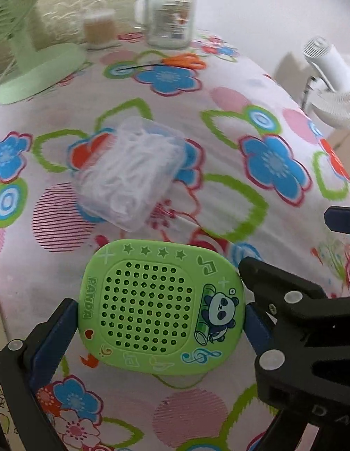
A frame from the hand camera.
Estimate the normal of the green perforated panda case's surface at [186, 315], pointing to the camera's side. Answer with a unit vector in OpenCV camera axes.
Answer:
[0.05, -0.37, -0.93]
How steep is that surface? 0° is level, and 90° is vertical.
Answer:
2 deg
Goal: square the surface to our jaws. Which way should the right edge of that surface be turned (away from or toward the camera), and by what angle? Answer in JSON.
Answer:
{"turn": "away", "degrees": 2}
